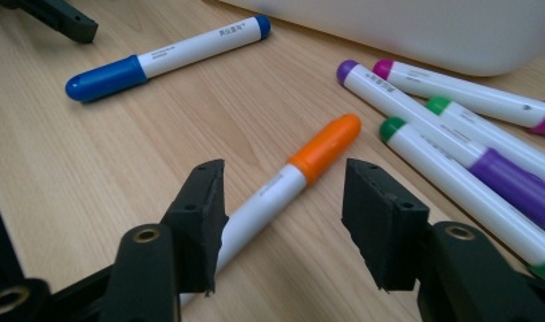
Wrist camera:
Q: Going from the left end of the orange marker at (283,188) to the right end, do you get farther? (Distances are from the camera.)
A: Yep.
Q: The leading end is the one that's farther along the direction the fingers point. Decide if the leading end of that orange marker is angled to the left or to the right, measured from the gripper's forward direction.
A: To the right.
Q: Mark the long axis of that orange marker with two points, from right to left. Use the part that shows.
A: (357,117) and (208,260)
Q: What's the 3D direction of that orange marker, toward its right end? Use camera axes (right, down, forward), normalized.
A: x=0.70, y=-0.63, z=0.33
